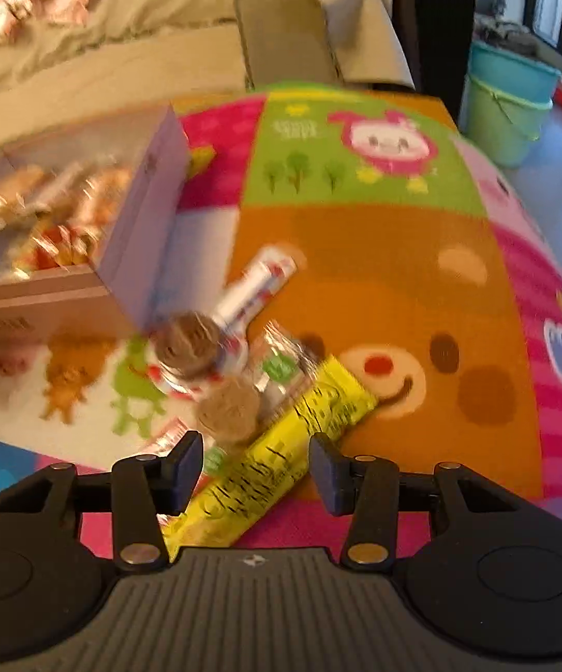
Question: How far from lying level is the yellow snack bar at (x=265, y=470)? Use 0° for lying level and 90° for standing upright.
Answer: 0 deg

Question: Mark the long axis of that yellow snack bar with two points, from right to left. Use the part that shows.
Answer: (x=354, y=377) and (x=171, y=558)

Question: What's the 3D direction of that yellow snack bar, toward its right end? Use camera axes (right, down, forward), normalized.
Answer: x=0.69, y=-0.65, z=0.32

